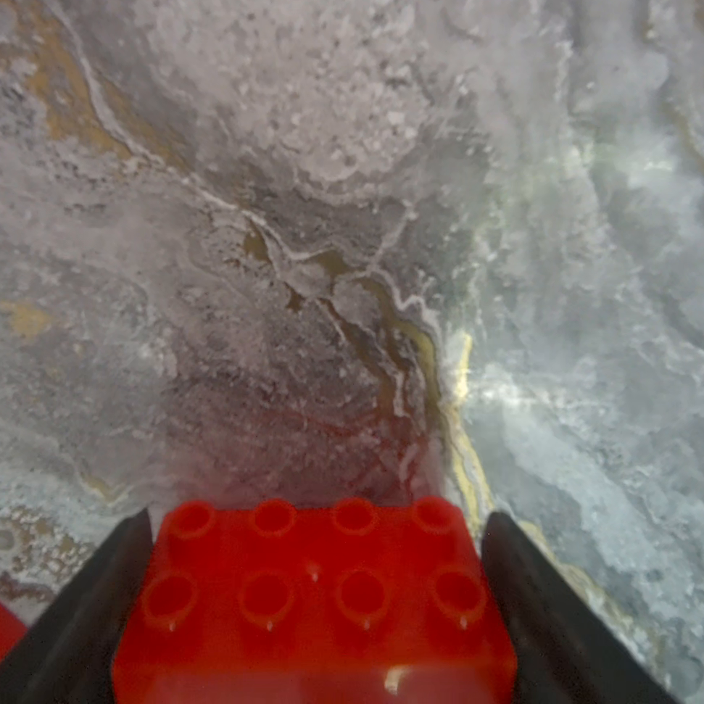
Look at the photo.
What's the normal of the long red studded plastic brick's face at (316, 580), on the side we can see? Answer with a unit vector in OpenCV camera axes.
(0.01, -0.79, -0.61)
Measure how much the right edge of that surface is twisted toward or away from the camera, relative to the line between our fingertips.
toward by 1°
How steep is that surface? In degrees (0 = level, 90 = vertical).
80°
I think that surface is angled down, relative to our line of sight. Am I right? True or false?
false
